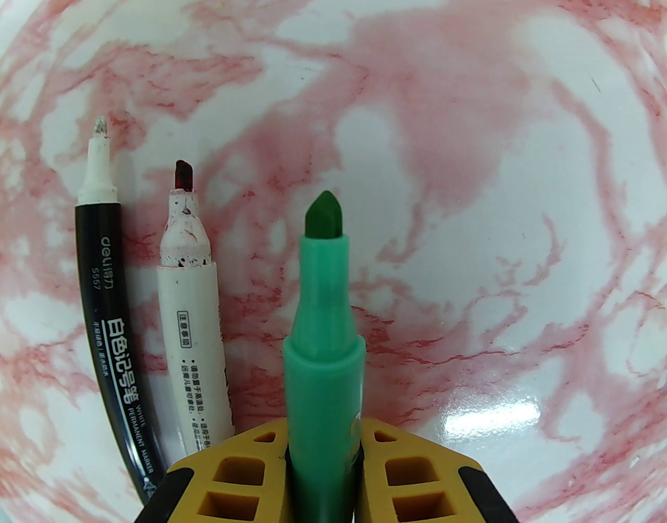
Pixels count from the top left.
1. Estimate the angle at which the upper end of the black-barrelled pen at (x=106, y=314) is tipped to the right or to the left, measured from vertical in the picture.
Left by 9°.
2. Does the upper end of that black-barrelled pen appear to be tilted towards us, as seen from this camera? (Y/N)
Y
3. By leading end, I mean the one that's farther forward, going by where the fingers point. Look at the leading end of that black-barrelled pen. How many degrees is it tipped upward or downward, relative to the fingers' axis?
Up by 67°.
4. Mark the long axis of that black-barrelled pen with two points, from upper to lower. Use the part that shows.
(x=100, y=116) and (x=162, y=502)
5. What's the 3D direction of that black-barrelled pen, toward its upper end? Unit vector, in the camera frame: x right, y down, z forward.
[-0.06, -0.99, -0.09]
